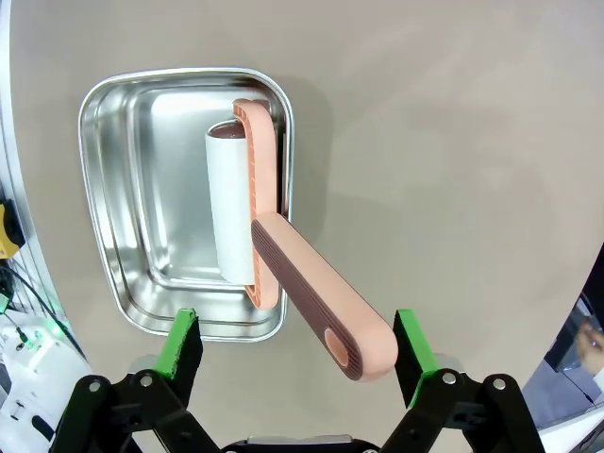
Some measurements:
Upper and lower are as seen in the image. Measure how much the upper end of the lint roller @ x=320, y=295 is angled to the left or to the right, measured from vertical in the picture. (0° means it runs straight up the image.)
Left by 39 degrees
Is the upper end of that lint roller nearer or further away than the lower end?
Further away
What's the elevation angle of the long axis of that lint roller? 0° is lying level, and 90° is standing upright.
64 degrees
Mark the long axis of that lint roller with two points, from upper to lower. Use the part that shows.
x=256, y=216 and x=385, y=373
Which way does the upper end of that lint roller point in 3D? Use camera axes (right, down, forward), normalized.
[-0.45, -0.45, 0.77]
